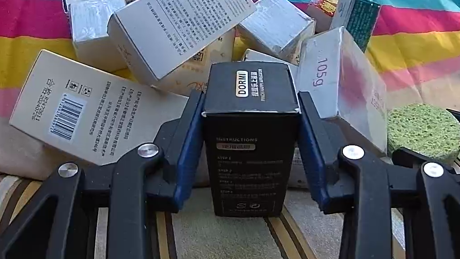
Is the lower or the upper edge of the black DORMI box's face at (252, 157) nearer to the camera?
upper
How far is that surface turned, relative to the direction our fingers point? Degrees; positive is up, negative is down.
-4
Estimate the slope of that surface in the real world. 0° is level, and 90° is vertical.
57°
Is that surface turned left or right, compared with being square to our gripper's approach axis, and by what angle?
1° right
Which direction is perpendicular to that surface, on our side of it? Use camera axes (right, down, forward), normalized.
(-0.03, 0.65, -0.76)
